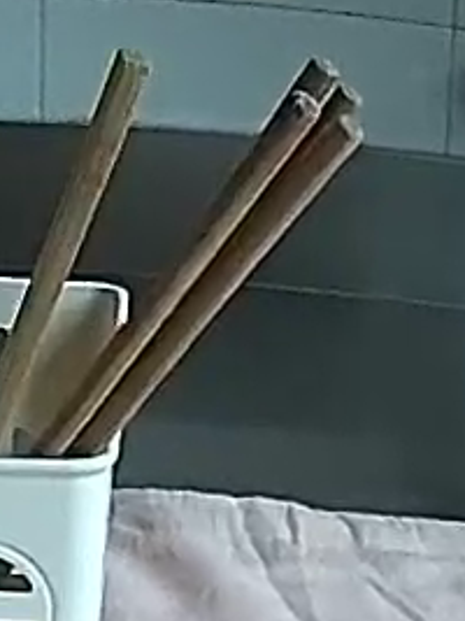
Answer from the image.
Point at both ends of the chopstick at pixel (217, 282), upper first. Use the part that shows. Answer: (361, 102) and (71, 464)
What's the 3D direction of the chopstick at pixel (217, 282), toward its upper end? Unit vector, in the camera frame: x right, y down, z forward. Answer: x=0.54, y=-0.65, z=-0.53
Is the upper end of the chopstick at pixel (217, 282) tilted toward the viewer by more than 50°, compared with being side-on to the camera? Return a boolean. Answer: False
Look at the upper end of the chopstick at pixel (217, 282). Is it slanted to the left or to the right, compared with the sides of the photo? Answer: To the right
